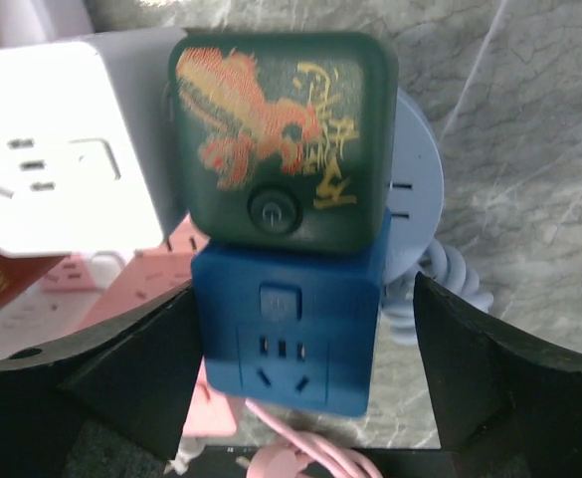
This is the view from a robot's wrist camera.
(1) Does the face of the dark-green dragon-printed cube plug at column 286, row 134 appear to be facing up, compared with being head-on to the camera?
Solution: Nope.
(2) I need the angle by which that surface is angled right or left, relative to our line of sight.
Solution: 15° left.
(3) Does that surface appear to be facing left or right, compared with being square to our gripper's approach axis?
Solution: Left.
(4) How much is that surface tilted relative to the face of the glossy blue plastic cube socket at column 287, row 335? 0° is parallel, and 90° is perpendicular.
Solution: 1°.
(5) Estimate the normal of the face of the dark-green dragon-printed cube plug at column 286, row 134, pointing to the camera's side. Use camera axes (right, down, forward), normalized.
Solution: x=-0.25, y=0.42, z=-0.87
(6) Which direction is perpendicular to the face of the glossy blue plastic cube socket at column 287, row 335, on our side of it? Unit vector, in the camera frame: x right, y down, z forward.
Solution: x=-0.26, y=0.42, z=-0.87
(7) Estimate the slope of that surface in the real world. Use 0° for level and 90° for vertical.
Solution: 8°.
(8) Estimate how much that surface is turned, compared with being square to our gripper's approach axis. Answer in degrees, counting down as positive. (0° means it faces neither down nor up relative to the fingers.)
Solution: -25
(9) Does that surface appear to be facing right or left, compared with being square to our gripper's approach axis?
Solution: Left.
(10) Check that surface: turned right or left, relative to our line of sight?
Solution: Left.
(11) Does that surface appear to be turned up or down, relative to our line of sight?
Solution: Down.
